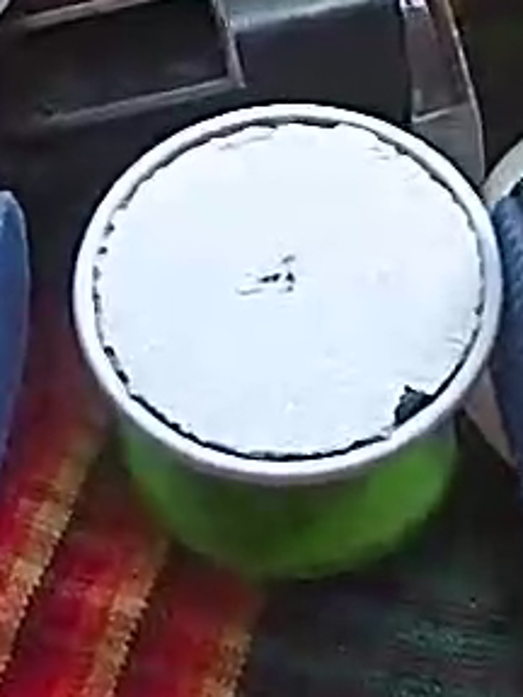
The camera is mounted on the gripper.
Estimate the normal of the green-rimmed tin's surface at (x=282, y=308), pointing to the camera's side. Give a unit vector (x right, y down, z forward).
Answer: (-0.10, -0.40, -0.91)
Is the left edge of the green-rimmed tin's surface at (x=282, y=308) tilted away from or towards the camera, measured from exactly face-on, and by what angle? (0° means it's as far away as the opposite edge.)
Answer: away by 6°
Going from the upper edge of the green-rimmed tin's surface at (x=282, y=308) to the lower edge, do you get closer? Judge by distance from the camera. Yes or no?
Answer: yes
